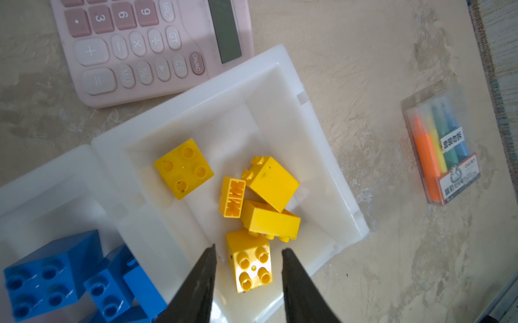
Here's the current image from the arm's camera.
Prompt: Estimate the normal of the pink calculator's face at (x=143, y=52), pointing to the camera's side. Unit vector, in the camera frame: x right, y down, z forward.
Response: (0.19, 0.07, -0.98)

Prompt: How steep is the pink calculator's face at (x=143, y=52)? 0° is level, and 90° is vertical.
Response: 8 deg

